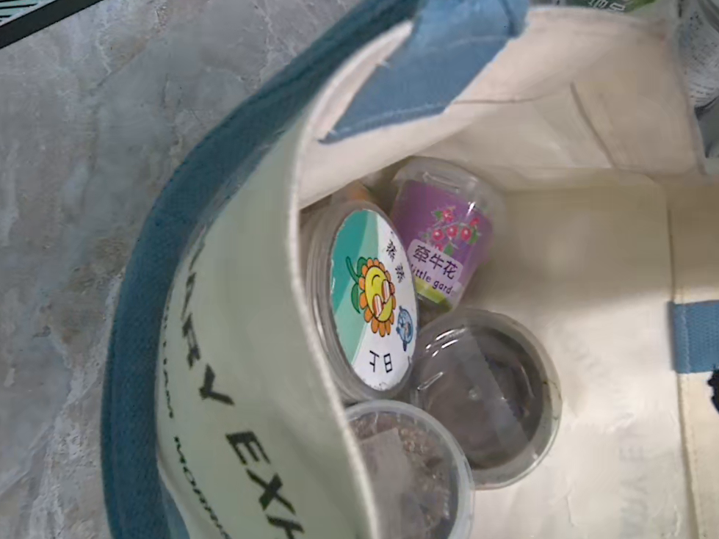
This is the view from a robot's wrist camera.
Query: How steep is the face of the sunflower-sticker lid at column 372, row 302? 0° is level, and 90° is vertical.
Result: 41°
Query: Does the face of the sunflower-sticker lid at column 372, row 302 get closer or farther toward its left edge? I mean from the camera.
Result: closer
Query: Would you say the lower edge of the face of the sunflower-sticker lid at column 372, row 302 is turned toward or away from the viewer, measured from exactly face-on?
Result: toward
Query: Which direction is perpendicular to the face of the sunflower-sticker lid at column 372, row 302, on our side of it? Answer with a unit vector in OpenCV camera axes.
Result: (0.74, -0.18, -0.65)
